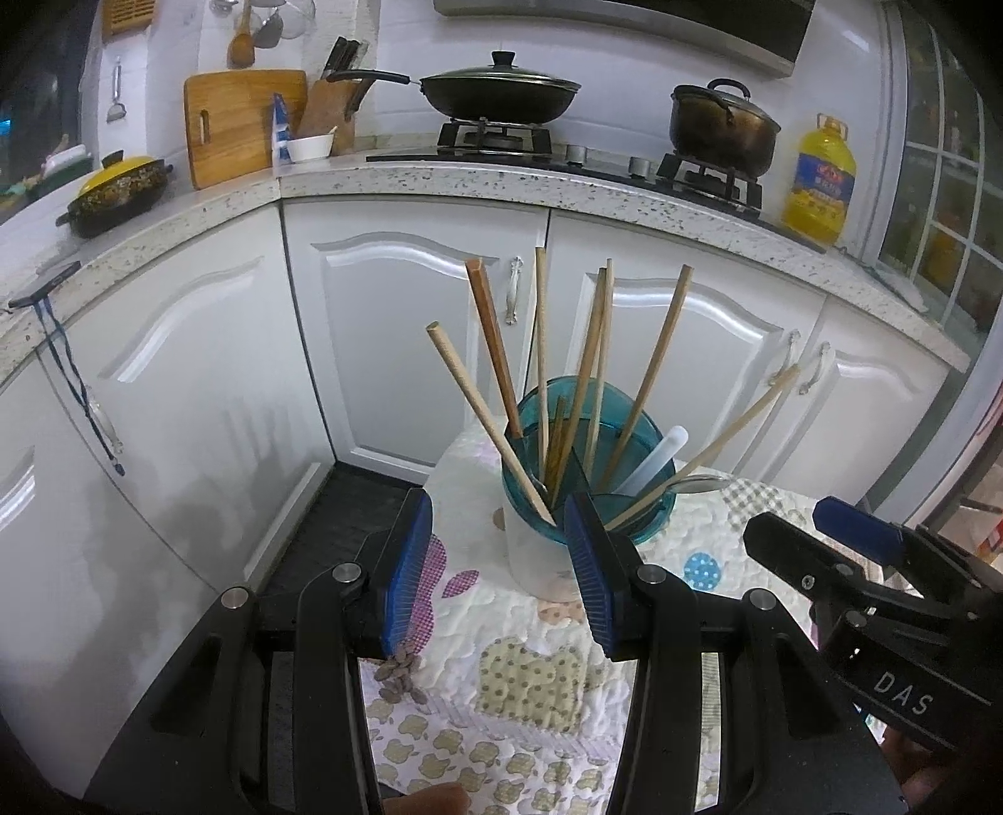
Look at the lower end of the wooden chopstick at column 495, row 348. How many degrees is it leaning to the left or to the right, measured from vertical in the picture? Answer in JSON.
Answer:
{"direction": "right", "degrees": 14}
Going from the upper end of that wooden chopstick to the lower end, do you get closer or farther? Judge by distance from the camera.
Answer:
Farther.
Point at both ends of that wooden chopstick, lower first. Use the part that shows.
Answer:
column 518, row 438 and column 472, row 258
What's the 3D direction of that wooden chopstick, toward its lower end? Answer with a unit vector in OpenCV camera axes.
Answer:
x=0.23, y=0.89, z=0.38
